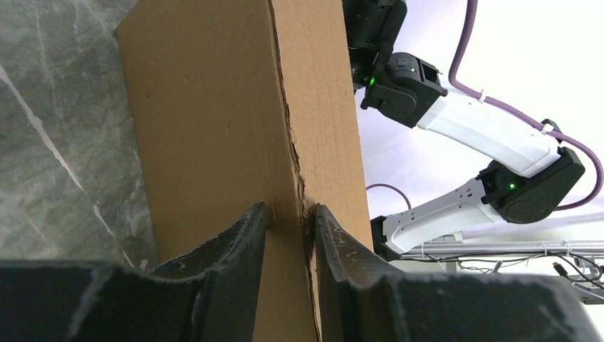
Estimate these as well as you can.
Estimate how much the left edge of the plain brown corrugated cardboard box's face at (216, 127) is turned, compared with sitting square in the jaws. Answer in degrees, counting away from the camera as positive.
42
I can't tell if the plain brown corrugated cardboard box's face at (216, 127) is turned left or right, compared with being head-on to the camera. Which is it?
Left
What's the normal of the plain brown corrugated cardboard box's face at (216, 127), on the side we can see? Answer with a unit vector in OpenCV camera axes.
x=-0.67, y=0.15, z=-0.73
